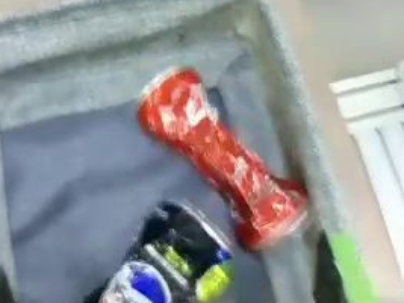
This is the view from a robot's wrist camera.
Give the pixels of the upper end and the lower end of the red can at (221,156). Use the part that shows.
(152,82) and (289,232)
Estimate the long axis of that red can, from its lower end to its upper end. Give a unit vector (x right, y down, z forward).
x=-0.66, y=-0.72, z=0.21
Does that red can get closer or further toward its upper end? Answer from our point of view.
Further
